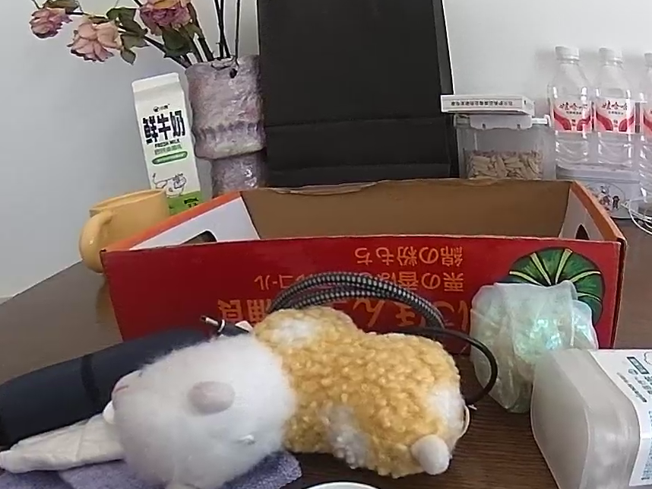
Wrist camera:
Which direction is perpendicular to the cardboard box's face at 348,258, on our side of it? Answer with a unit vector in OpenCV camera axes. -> [-0.29, 0.31, -0.91]
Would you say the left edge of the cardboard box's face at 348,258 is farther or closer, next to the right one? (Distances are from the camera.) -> Farther
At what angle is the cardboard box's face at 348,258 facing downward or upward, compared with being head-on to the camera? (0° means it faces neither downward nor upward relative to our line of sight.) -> Down by 20 degrees
